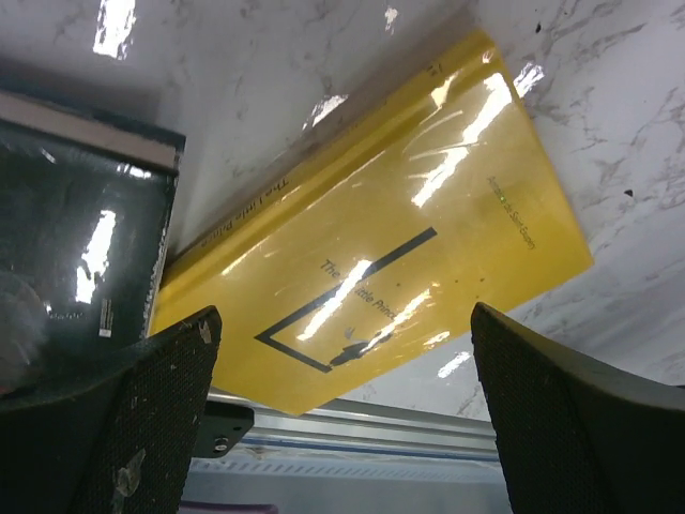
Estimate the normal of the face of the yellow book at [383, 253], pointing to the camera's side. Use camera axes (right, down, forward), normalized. x=0.15, y=0.70, z=-0.70
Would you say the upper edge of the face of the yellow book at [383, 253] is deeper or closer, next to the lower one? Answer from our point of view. Closer.
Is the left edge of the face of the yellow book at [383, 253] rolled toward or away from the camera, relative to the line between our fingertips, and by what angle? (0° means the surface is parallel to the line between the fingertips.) 9° toward.
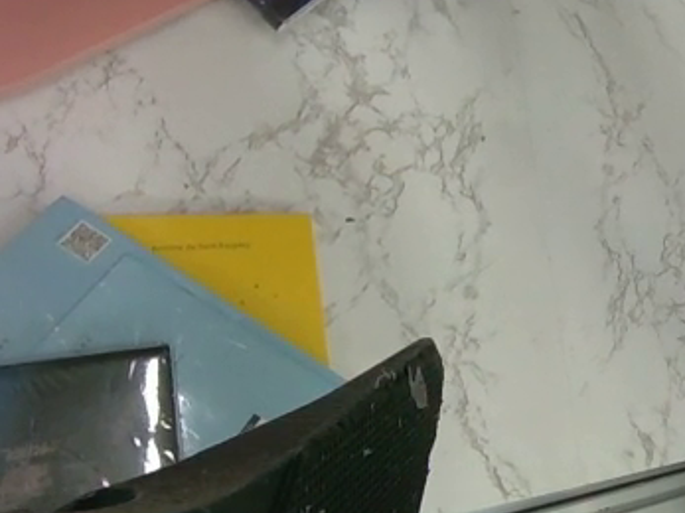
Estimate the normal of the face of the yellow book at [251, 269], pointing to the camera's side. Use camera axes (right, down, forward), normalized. x=0.28, y=-0.25, z=-0.92
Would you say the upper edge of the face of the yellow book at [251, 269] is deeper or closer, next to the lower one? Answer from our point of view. Deeper.
